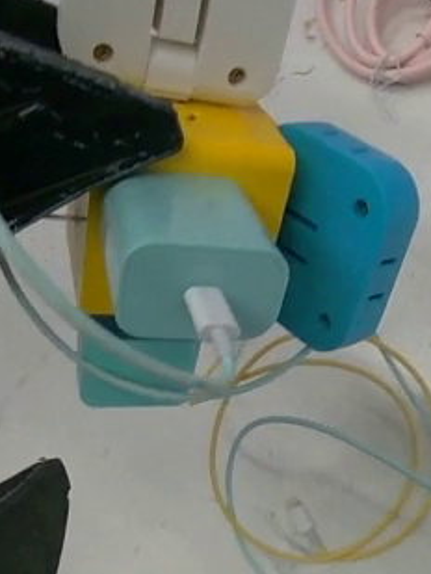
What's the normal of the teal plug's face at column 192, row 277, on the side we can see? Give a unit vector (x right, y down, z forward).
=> [0.21, 0.39, -0.90]
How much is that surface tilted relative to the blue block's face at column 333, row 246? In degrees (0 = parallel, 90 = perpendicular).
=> 59°
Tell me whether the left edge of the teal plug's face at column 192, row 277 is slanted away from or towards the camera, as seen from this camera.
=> towards
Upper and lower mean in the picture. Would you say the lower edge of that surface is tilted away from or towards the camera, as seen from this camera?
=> away
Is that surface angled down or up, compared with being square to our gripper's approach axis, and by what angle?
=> 18° up
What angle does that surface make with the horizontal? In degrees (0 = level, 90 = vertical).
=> 65°
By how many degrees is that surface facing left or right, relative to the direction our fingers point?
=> 17° right
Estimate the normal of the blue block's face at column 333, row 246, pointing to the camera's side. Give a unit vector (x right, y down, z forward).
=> [-0.72, 0.16, -0.67]
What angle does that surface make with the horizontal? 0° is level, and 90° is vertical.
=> 39°
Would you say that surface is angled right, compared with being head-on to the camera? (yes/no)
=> no
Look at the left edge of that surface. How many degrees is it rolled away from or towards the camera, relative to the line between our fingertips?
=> 42° away
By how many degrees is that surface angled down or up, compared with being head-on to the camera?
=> 8° down
